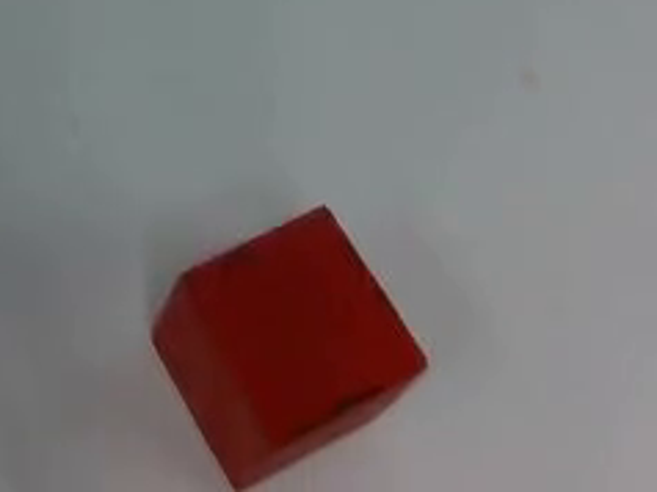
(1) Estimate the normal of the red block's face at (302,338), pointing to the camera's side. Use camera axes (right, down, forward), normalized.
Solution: [0.23, -0.38, -0.90]
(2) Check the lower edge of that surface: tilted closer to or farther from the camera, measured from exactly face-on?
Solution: Closer.
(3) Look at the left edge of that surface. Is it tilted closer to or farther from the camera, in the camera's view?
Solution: Closer.
